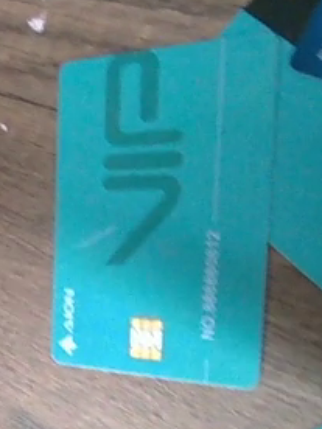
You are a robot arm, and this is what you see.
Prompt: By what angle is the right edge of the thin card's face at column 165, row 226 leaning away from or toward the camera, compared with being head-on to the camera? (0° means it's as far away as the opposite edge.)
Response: 13 degrees toward.

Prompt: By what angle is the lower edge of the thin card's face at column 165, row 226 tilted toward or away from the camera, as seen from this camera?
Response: 2 degrees toward.

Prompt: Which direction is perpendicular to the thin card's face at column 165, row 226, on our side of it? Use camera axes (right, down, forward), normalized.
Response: [-0.23, -0.05, -0.97]

